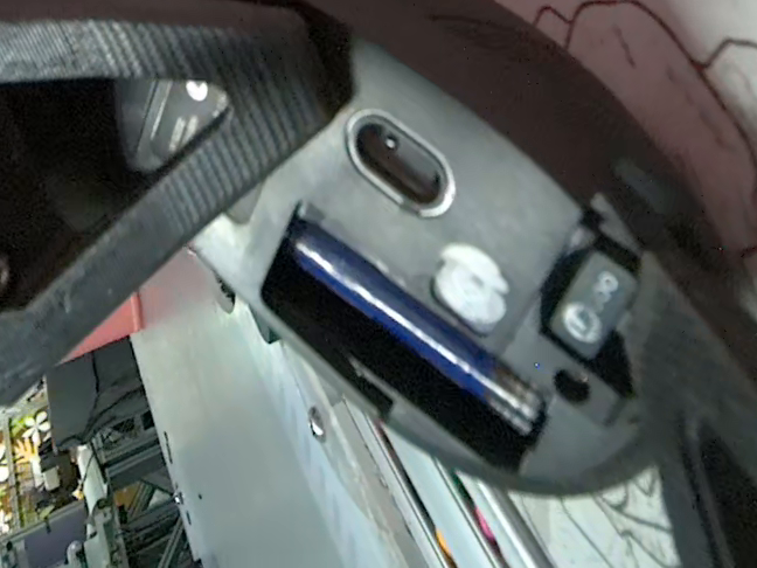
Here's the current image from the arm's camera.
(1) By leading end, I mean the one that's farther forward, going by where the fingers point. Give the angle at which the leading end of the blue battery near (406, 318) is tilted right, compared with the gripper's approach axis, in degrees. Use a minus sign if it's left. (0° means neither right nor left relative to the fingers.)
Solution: -57
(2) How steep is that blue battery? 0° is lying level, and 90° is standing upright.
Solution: 32°
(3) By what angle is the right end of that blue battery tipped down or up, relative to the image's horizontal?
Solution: down by 37°
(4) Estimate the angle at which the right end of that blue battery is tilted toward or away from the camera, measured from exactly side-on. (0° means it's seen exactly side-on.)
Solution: toward by 1°
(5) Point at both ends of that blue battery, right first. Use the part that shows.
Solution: (539, 418) and (289, 229)
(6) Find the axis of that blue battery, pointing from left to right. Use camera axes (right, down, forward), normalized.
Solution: x=0.85, y=0.52, z=-0.06
